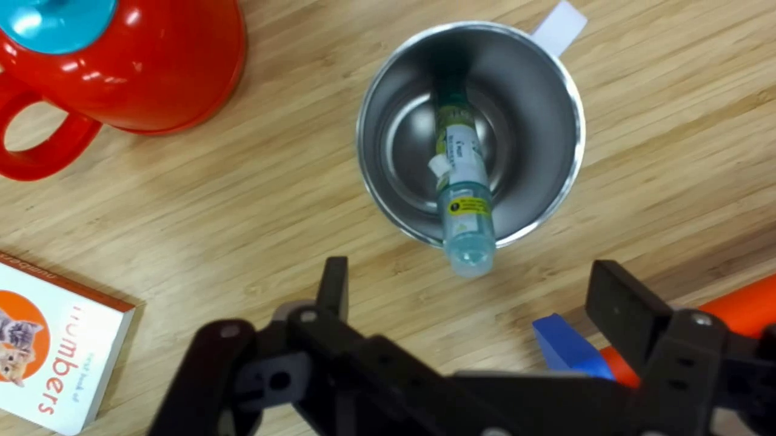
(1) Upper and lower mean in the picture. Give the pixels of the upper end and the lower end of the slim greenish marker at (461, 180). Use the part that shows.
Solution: (450, 80) and (472, 277)
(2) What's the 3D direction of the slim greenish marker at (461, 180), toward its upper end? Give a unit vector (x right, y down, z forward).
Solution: (0.05, -0.70, 0.71)
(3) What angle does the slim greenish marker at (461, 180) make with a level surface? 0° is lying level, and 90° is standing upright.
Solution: 51 degrees
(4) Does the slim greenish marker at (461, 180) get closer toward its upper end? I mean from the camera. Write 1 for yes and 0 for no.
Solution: 0
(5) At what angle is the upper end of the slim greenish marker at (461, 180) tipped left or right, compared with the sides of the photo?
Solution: 6 degrees left
